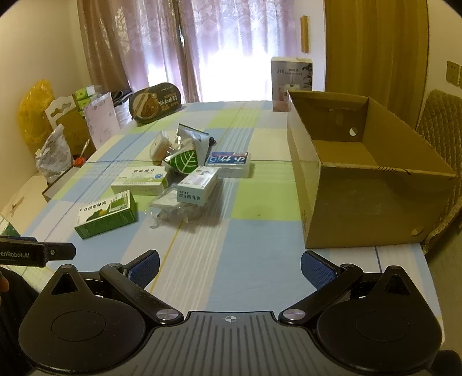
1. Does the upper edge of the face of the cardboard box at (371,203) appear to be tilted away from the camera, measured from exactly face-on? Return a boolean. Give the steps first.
Normal (right, down, forward): x=-0.14, y=0.61, z=-0.78
Result: false
